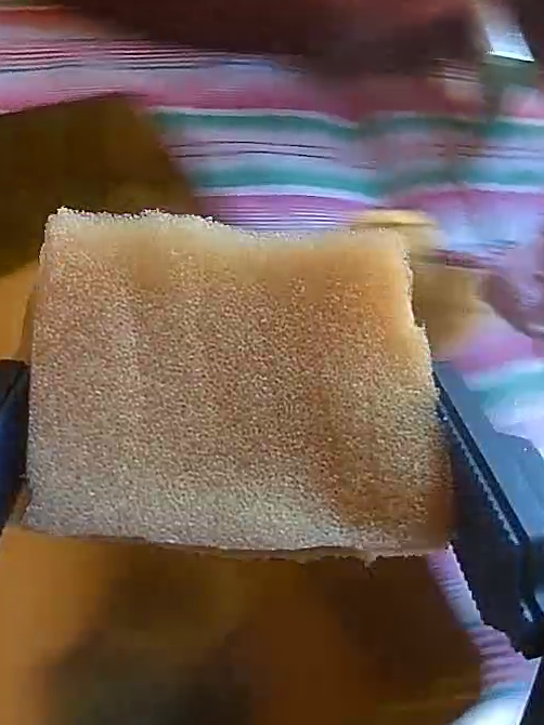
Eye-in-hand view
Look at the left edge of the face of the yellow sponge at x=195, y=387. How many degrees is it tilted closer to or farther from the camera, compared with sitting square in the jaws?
Closer by 6 deg.
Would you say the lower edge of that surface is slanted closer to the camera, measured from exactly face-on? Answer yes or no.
Yes.
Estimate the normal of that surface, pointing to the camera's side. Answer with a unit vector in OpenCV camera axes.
x=0.18, y=-0.34, z=-0.92
